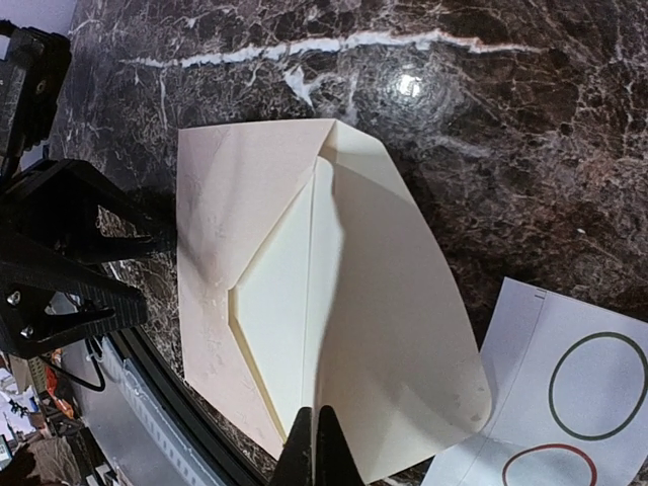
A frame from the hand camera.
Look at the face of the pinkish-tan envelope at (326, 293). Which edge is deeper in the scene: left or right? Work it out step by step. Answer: Normal (right, down, forward): (-0.58, 0.12, -0.80)
Result: Left.
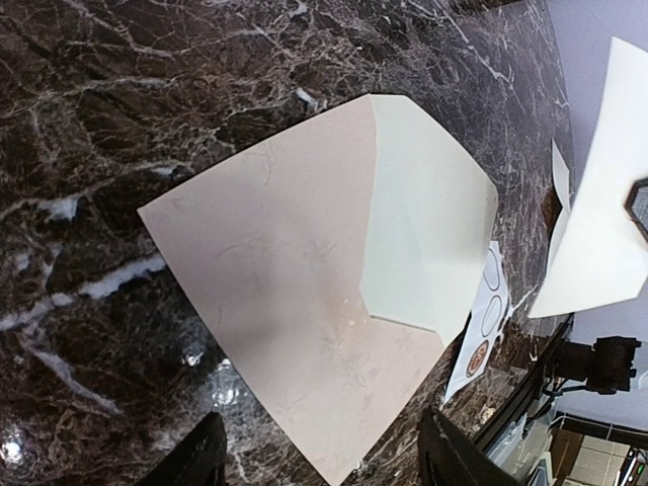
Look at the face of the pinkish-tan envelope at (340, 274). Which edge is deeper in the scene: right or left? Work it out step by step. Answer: Normal (right, down, forward): (0.64, 0.05, -0.76)
Result: Right.
